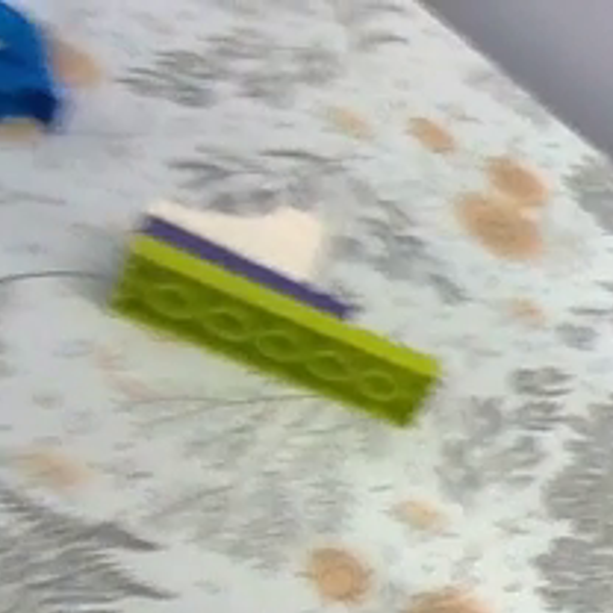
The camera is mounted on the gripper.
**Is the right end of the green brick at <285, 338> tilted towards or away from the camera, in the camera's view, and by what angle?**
3 deg away from the camera

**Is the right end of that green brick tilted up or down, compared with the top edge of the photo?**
Down

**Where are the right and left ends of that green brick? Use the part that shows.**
<429, 398> and <118, 270>

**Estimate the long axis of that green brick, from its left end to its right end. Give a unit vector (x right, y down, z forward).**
[0.92, 0.39, 0.05]

